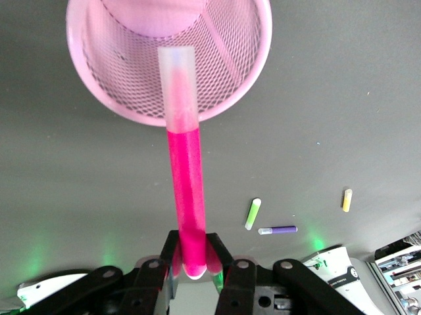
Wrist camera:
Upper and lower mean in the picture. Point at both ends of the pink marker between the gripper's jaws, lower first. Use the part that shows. column 196, row 279 and column 175, row 46
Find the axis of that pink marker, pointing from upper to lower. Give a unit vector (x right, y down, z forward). [0.04, 0.92, 0.40]
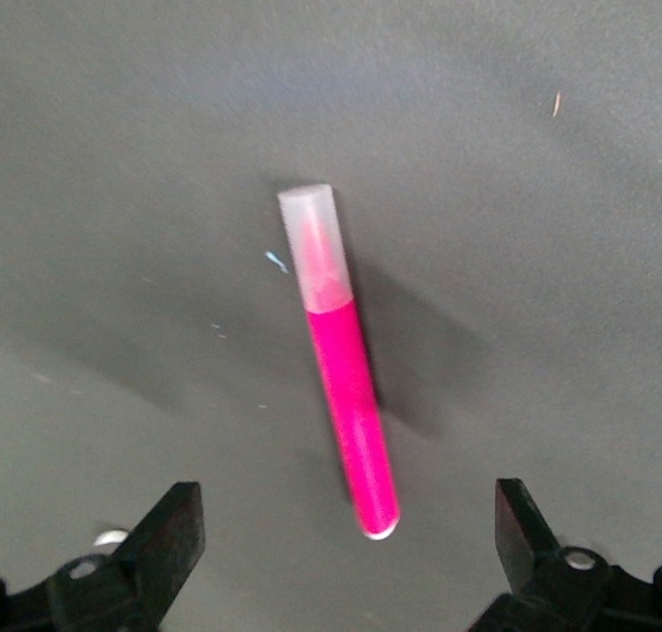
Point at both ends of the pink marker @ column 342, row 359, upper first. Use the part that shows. column 303, row 187 and column 383, row 538
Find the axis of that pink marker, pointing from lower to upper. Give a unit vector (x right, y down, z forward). [-0.20, -0.90, -0.38]
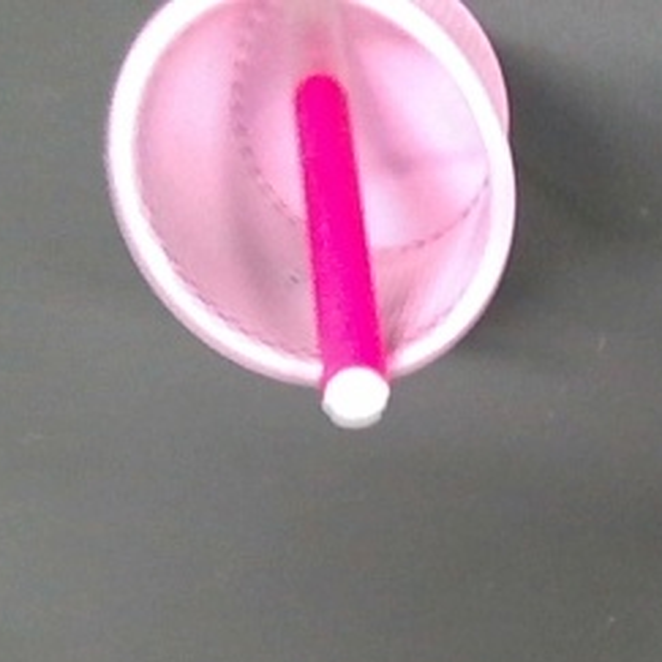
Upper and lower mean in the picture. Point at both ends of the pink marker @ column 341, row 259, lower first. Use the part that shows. column 360, row 426 and column 319, row 72
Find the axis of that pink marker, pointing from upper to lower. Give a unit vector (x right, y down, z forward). [0.07, 0.79, -0.60]
